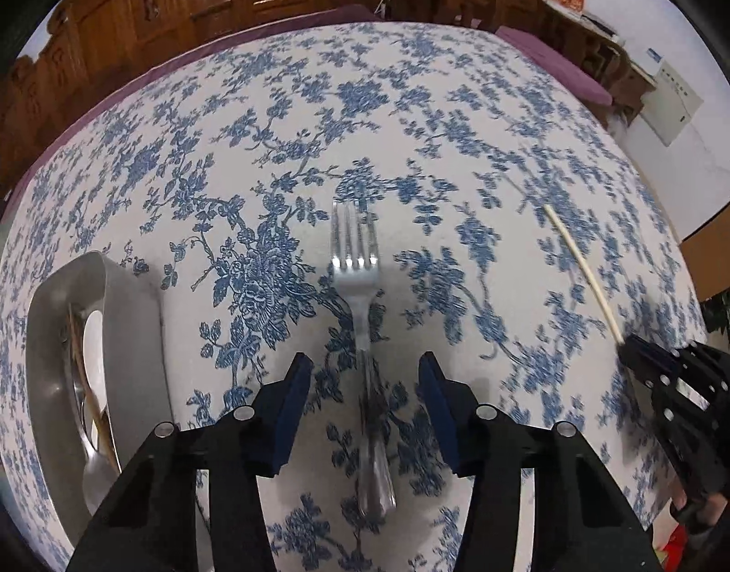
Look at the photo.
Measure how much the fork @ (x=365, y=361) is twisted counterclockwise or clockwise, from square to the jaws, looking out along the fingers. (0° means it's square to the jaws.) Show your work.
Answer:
Ends: upper (x=351, y=199); lower (x=380, y=520)
Axis, lower to upper (right, down, forward): (-0.09, -0.95, 0.31)
Fingers: (-0.01, -0.25, 0.97)
Result: Counterclockwise by 6 deg.
